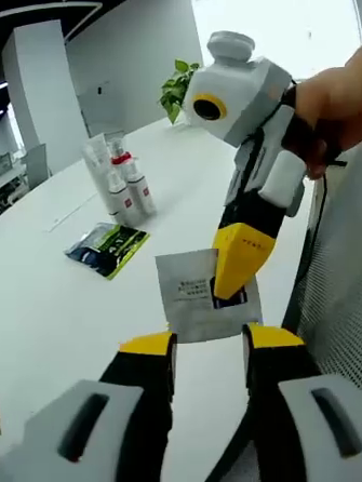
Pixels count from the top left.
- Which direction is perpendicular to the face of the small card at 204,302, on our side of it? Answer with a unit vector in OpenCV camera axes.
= x=-0.04, y=-0.15, z=-0.99
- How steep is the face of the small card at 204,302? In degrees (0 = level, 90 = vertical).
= 43 degrees
